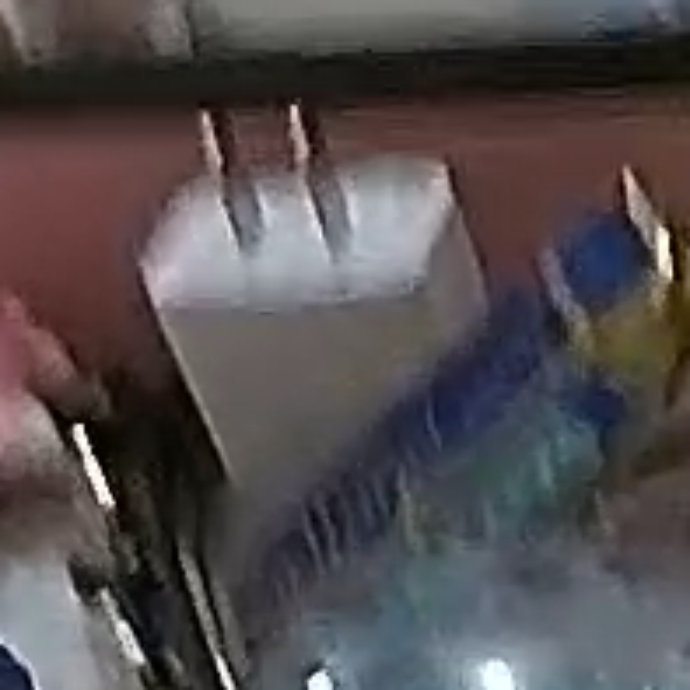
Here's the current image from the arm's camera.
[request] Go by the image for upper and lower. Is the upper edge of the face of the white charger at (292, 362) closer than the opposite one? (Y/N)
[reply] Y
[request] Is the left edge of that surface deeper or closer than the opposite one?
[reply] Deeper
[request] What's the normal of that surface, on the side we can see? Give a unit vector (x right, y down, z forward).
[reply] x=-0.25, y=0.60, z=-0.76
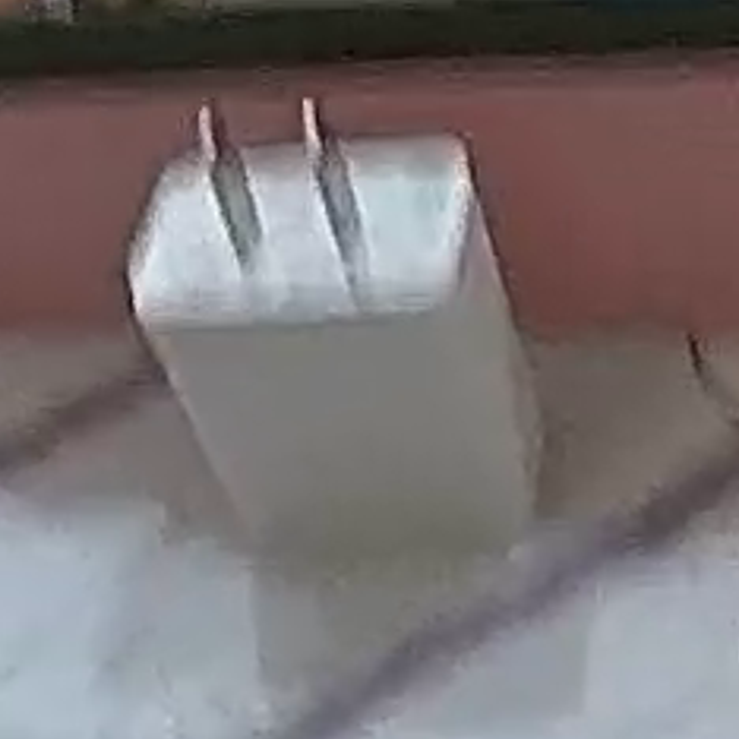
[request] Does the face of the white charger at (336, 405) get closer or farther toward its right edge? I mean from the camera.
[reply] Closer
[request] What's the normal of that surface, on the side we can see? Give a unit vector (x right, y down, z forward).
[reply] x=-0.23, y=0.71, z=-0.67
